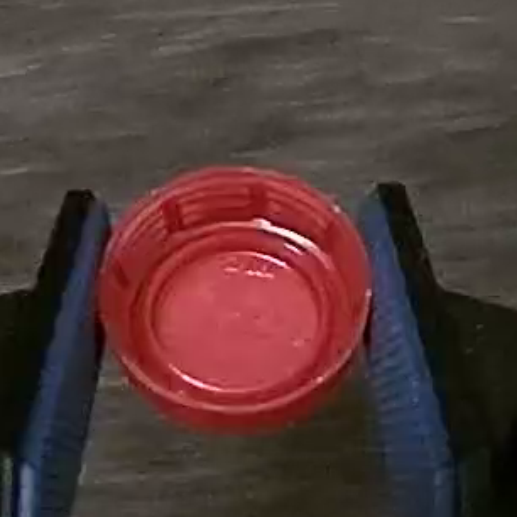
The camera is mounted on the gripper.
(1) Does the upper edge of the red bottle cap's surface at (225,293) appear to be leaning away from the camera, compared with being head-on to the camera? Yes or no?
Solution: Yes
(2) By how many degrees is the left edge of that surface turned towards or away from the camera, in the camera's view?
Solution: 1 degree away
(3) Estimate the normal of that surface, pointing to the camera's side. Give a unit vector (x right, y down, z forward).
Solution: (0.01, -0.38, -0.92)
